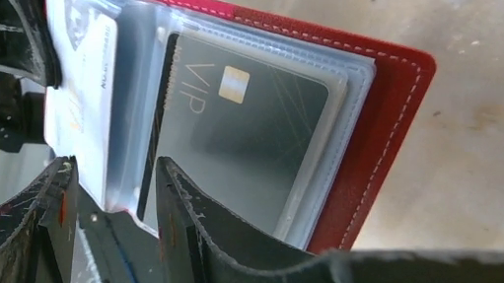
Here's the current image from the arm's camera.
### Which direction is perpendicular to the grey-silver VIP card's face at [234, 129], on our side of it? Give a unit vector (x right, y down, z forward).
(-0.50, 0.26, -0.82)

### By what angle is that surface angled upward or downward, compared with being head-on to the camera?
16° down

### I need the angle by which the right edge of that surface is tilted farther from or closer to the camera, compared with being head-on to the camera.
33° closer

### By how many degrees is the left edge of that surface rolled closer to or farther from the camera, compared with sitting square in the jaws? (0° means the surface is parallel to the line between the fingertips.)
46° farther

